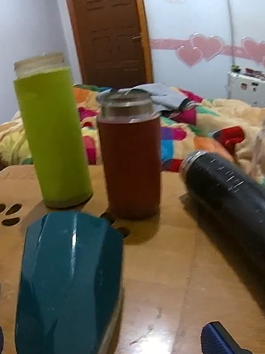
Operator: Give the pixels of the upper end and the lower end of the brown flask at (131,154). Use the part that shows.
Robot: (127,89) and (132,220)
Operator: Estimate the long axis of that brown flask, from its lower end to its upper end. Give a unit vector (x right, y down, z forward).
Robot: [-0.02, -0.89, -0.45]
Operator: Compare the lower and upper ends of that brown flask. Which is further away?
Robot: Lower
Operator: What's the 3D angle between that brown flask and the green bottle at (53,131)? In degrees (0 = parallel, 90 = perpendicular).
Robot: 3°
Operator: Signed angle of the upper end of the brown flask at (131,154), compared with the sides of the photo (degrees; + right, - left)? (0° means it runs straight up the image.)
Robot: -2
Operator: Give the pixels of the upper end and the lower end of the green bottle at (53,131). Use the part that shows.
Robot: (36,56) and (72,208)
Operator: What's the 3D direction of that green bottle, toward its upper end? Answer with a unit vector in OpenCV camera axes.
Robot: [-0.06, -0.88, -0.46]
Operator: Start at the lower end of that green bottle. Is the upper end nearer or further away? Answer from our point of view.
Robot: Nearer
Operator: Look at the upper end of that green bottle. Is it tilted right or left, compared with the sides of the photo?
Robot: Left
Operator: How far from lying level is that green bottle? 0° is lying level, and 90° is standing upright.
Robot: 88°
